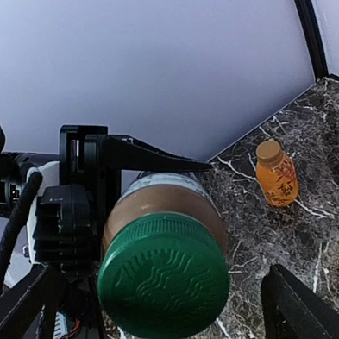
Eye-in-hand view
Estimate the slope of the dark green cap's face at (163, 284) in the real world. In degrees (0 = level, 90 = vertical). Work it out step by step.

Normal (right, down, forward): x=-0.01, y=0.22, z=-0.97
Up: x=-0.43, y=-0.64, z=-0.63
Result: 62 degrees

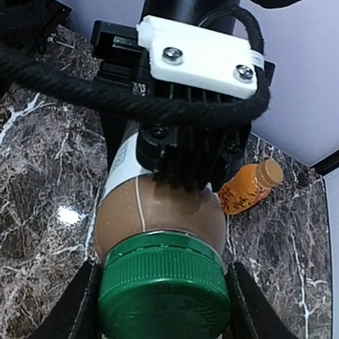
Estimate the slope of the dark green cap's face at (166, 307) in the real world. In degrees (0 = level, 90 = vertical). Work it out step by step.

Normal (right, down, forward): x=0.10, y=0.27, z=-0.96
Up: x=0.51, y=-0.40, z=-0.76
Result: 48 degrees

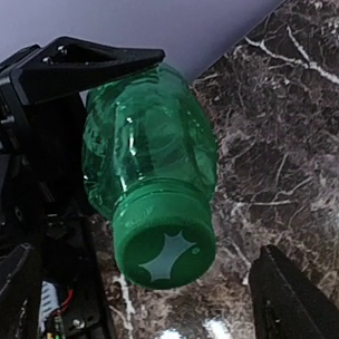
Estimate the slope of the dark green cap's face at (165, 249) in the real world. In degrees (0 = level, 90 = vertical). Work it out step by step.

Normal (right, down, forward): x=0.09, y=0.44, z=-0.89
Up: x=-0.56, y=-0.43, z=-0.71
Result: 67 degrees

